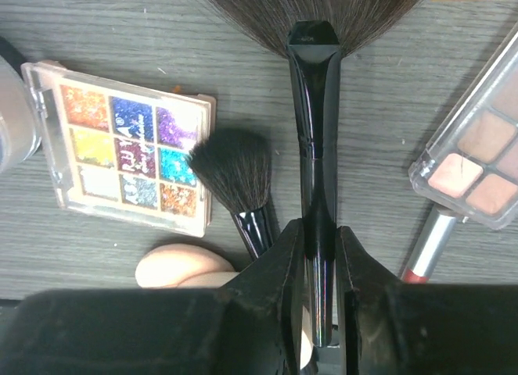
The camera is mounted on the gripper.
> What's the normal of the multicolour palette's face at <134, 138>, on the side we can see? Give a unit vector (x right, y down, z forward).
x=-0.20, y=0.55, z=-0.81
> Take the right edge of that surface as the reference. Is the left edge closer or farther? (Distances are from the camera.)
farther
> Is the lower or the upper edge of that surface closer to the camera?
upper
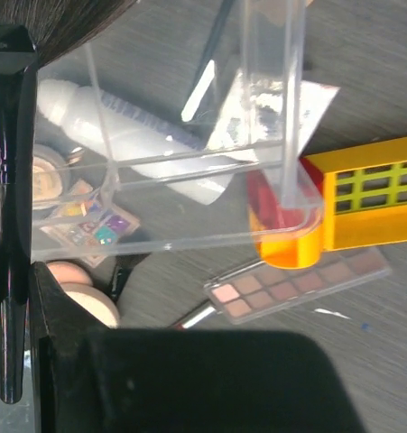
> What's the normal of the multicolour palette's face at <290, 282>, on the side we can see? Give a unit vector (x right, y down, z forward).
x=0.04, y=0.51, z=-0.86
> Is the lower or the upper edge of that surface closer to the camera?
upper
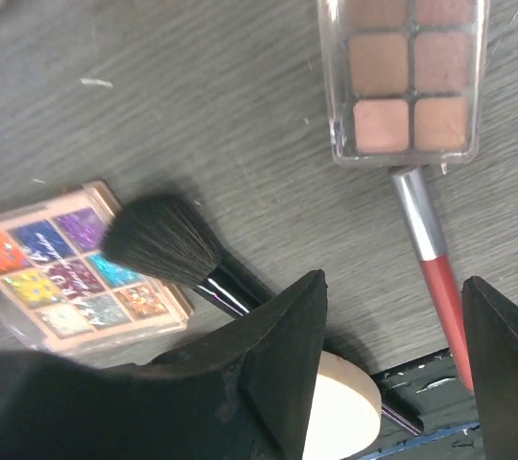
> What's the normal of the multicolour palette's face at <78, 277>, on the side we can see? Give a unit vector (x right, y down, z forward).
x=-0.22, y=0.51, z=-0.83
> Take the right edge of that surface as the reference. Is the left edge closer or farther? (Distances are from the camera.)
farther
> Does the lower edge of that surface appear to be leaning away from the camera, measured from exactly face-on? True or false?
true
